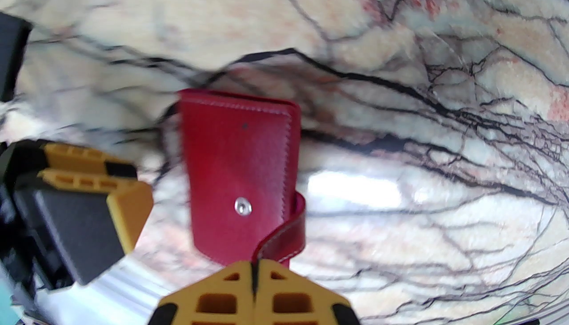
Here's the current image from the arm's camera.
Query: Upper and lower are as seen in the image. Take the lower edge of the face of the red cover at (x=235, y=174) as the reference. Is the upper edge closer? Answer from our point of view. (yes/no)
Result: yes
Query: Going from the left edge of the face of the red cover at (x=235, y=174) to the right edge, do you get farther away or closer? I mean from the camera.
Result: closer
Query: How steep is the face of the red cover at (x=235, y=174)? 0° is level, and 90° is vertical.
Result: 19 degrees
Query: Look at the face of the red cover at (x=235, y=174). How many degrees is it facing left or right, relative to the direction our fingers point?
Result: left by 36 degrees
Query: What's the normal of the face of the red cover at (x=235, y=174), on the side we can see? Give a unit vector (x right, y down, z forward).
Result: x=-0.50, y=0.32, z=-0.80
